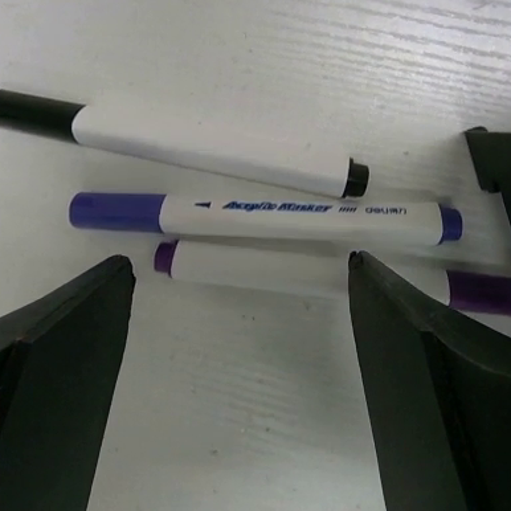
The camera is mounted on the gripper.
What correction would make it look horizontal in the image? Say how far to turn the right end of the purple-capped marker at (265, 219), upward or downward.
Turn it up by 3°
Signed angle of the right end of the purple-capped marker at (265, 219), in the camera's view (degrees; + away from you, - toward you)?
-2
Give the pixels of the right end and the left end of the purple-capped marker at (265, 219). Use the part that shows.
(462, 228) and (69, 210)
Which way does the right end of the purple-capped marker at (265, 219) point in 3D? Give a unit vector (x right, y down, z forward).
x=1.00, y=0.05, z=-0.05
